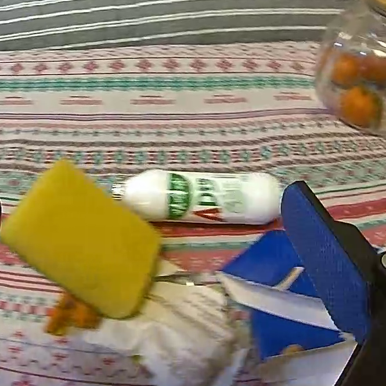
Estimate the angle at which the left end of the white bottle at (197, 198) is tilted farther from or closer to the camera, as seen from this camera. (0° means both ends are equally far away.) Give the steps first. Ends: left (112, 192); right (281, 200)
Axis, right to left (right, down, forward): [-1.00, -0.06, -0.02]
Result: 2 degrees closer
